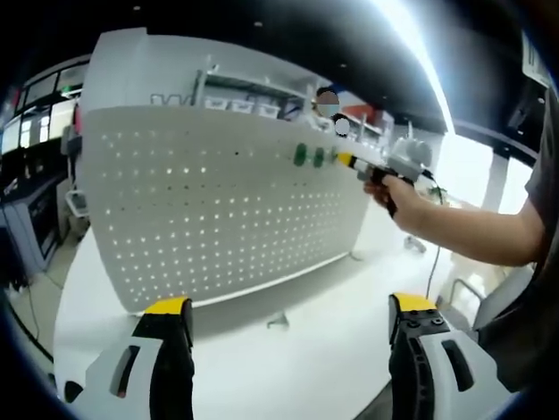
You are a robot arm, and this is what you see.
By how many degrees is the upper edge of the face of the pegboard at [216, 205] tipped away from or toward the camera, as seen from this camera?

Toward the camera by 22 deg.

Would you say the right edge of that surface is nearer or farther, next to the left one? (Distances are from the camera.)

Farther.

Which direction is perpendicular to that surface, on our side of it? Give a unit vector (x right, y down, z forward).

(0.56, 0.38, -0.74)

